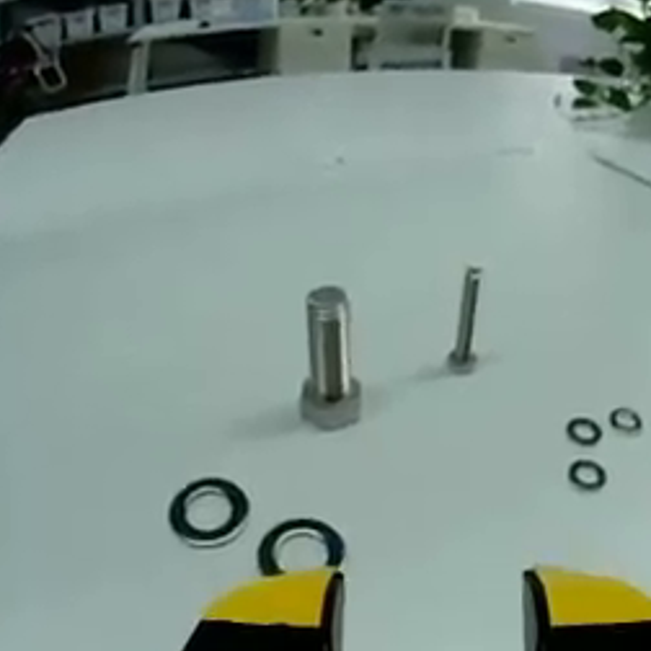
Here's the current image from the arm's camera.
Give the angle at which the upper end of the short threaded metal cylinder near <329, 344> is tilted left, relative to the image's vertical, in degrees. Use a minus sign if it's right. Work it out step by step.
Ends: upper <328, 287>; lower <332, 401>
Result: 2
